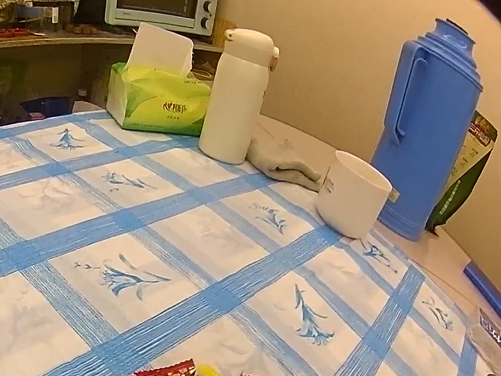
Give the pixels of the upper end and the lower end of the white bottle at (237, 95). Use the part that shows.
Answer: (252, 29) and (220, 161)
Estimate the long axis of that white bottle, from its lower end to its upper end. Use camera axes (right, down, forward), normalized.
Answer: x=0.34, y=-0.86, z=-0.38
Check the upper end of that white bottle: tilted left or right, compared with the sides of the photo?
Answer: Right.
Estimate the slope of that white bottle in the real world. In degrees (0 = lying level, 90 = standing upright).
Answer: 89 deg.
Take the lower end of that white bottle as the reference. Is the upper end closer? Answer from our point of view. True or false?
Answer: True.
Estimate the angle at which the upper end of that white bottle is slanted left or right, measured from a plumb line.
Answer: Left by 1 deg.
